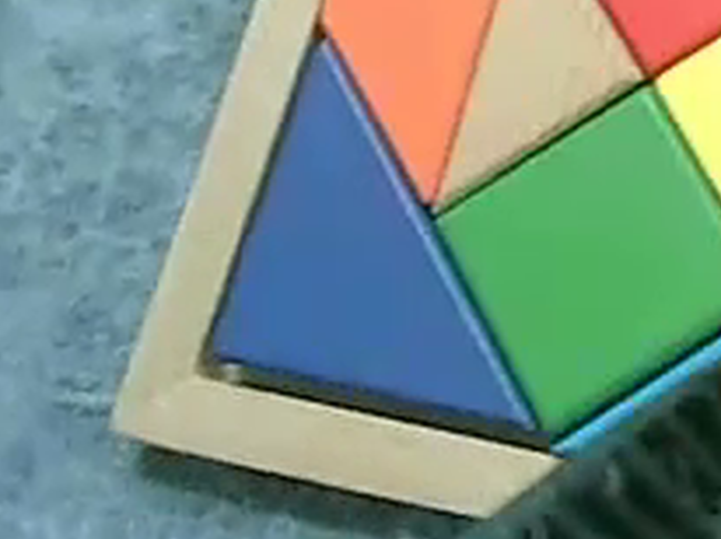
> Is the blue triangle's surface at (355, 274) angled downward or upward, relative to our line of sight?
Upward
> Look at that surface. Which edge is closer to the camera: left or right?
The right edge
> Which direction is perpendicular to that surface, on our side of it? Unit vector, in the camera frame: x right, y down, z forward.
[-0.42, -0.14, -0.90]
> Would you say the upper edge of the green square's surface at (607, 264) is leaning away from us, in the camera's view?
Yes
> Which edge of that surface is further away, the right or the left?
The left edge
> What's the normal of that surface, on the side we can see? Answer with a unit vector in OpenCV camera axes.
[-0.42, -0.14, -0.90]
